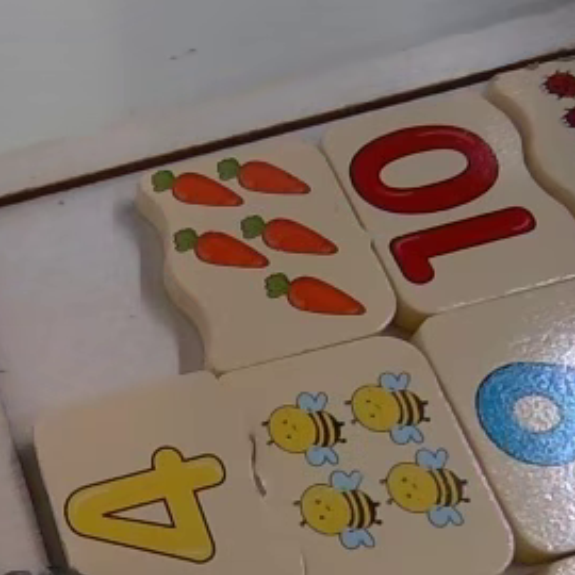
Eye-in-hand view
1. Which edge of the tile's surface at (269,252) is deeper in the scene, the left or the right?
The right edge.
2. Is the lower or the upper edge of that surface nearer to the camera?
The lower edge.
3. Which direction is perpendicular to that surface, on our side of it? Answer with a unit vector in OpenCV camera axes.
(0.22, -0.58, -0.79)
